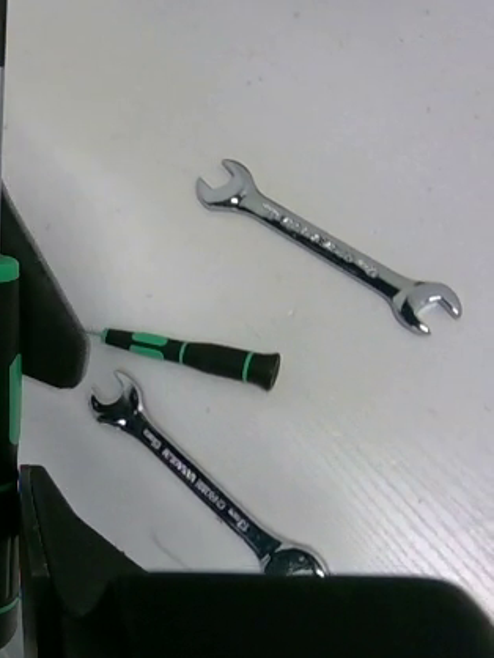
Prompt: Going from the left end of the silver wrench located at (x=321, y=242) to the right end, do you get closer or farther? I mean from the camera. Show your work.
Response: Ends: right (x=452, y=323); left (x=203, y=170)
Axis, left to right (right, down, forward): x=0.75, y=0.60, z=-0.28
Result: closer

